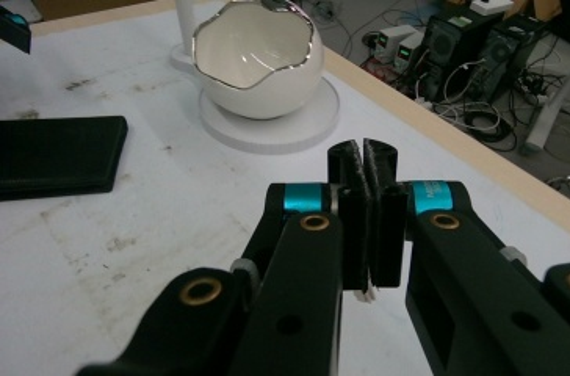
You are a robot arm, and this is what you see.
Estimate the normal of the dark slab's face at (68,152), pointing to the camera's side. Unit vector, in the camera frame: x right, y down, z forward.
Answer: x=0.03, y=-0.64, z=-0.77
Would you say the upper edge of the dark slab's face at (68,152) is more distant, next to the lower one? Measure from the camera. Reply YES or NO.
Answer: YES
